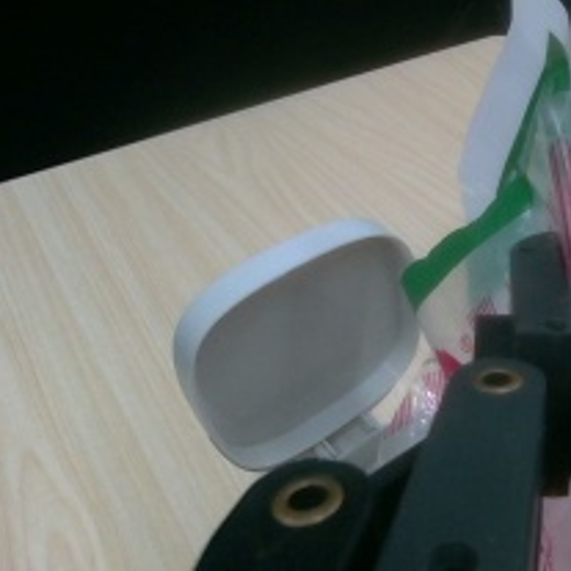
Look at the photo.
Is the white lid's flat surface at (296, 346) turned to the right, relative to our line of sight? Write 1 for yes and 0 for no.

1

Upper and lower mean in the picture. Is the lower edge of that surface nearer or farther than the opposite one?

farther

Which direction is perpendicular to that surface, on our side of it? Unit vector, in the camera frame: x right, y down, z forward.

x=0.54, y=0.56, z=-0.63

